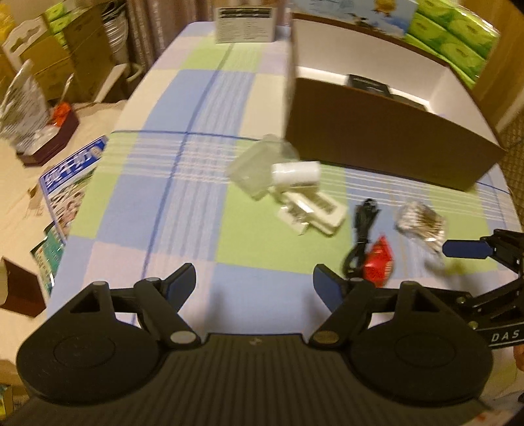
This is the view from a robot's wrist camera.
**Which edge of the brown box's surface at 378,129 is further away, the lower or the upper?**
The lower edge.

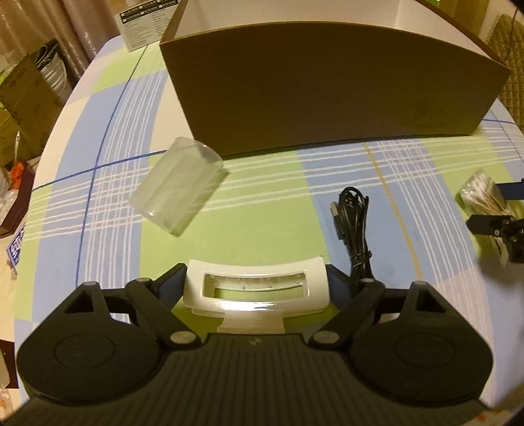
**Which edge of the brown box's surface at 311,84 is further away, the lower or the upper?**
The lower edge.

